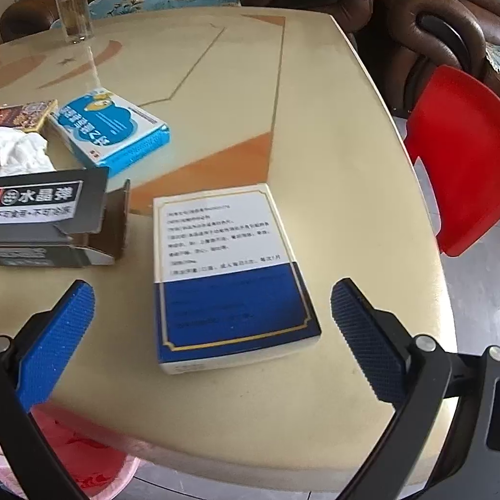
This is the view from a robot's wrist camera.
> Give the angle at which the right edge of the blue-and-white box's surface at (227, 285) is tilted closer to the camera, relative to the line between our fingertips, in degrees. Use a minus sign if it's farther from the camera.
4
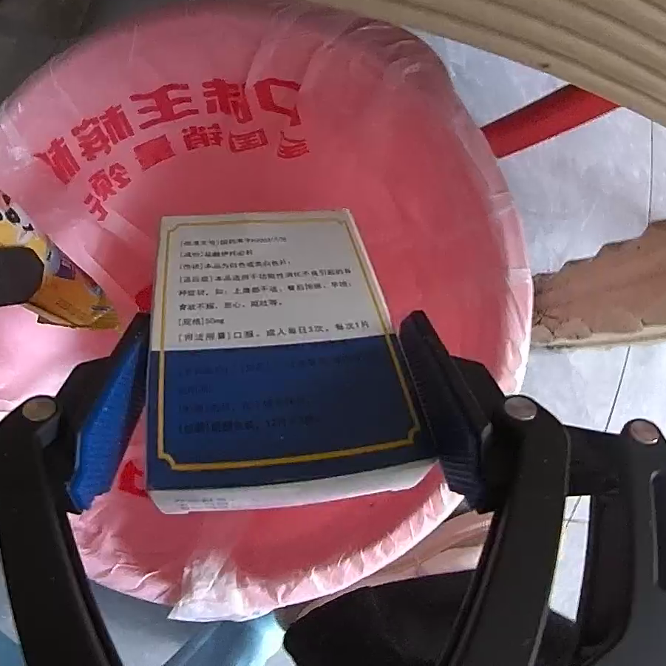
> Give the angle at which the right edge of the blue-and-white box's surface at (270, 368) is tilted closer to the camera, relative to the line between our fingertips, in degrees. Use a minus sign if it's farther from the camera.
-2
